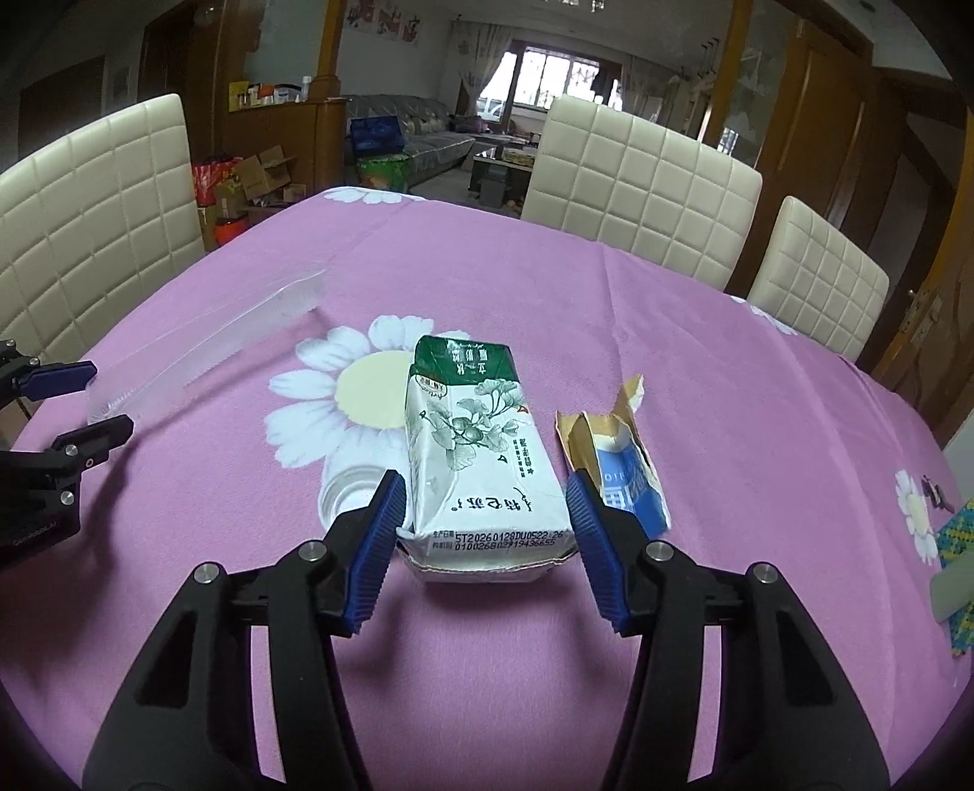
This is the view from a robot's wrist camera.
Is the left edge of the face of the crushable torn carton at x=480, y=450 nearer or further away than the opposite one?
nearer

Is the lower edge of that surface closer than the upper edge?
yes

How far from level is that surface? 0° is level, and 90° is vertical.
5 degrees

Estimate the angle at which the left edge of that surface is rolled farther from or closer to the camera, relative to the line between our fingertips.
closer by 13 degrees

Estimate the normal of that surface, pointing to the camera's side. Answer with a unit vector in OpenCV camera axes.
(0.23, -0.73, -0.64)

